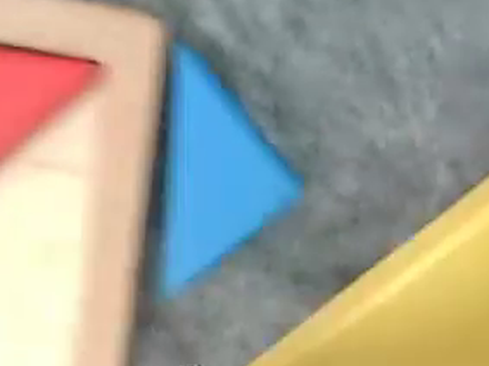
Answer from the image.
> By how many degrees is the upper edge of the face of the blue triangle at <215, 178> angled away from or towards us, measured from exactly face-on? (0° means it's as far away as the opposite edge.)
6° towards
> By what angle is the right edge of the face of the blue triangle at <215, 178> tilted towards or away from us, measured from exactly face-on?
6° towards
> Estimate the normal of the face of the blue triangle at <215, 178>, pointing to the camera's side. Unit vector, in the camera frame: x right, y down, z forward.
x=-0.06, y=0.10, z=-0.99
